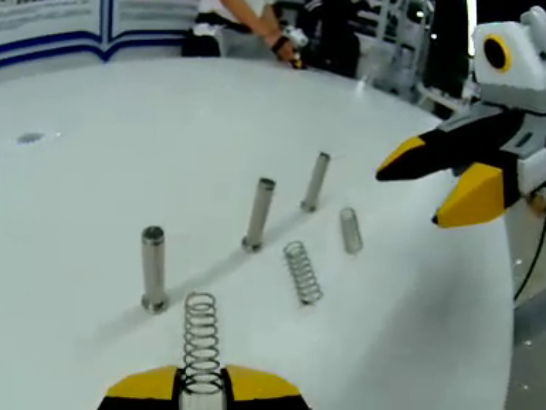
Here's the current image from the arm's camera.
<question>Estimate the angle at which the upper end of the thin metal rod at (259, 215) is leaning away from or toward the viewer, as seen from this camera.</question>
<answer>35 degrees toward the viewer</answer>
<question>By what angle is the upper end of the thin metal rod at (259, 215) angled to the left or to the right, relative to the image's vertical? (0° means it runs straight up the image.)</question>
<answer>14 degrees to the right</answer>
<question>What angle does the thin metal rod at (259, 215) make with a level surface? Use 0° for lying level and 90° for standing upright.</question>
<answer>90 degrees</answer>
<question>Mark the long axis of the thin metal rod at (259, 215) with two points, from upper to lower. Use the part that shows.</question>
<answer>(267, 178) and (250, 251)</answer>
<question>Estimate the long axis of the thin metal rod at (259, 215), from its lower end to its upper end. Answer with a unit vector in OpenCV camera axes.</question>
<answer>x=0.22, y=-0.82, z=-0.53</answer>
